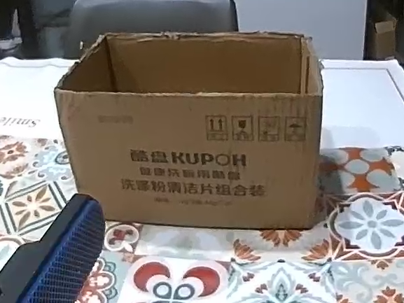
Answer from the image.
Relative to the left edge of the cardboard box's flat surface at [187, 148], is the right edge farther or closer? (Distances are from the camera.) Closer.
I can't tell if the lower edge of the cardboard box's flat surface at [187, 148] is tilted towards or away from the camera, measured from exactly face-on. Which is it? Away.
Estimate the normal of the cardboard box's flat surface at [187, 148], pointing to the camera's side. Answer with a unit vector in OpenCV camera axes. (-0.14, 0.59, -0.80)
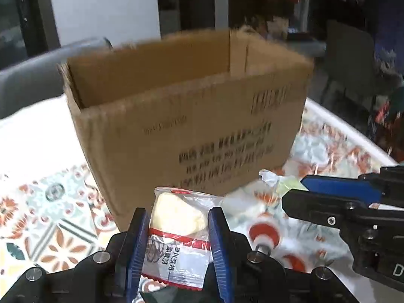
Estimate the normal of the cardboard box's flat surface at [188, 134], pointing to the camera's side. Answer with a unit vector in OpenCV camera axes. (0.51, 0.59, -0.63)
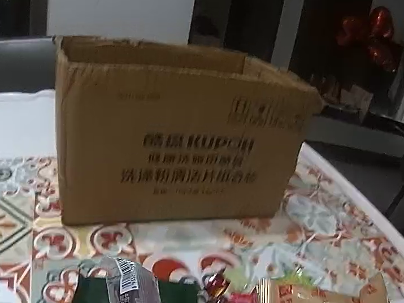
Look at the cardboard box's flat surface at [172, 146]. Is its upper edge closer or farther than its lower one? Closer.
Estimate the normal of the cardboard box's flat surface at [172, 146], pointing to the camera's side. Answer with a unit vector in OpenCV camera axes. (0.34, 0.48, -0.81)
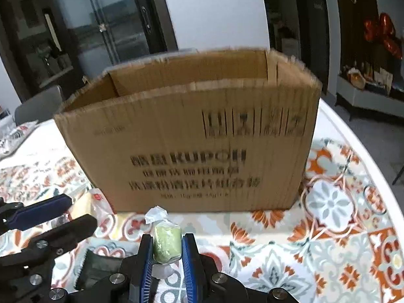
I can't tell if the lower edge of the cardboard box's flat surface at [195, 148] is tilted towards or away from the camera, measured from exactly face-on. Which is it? Away.
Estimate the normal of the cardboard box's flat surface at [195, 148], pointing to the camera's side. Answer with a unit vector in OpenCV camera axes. (-0.03, 0.63, -0.77)
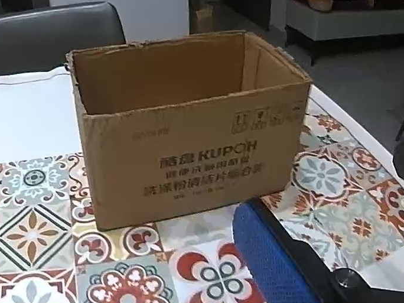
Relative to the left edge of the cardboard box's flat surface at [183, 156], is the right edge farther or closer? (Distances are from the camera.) Farther.
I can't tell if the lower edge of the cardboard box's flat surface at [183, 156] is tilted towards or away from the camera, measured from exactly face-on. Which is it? Away.
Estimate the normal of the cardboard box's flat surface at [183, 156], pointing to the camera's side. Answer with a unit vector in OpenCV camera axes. (0.35, 0.62, -0.70)
